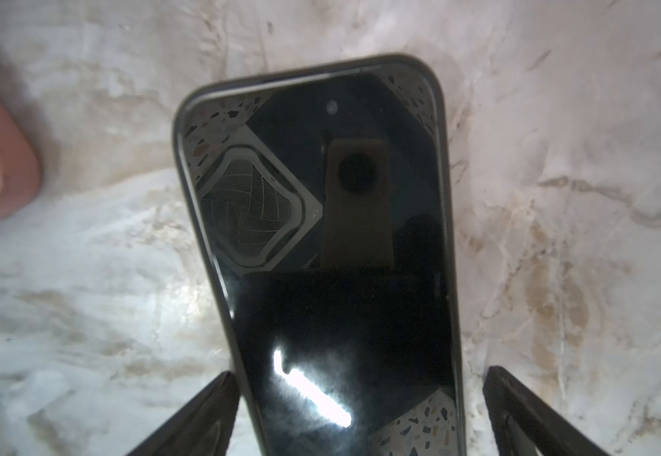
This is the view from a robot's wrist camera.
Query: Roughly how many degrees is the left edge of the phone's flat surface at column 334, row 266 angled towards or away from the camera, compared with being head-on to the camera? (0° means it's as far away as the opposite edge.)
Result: 5 degrees away
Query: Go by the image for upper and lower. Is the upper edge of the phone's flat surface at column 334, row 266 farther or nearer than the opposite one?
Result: nearer
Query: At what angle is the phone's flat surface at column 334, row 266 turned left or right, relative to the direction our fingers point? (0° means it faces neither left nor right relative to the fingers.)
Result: 0 degrees
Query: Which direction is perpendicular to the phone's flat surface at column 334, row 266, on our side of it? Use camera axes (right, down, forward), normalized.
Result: (-0.09, 0.16, -0.98)
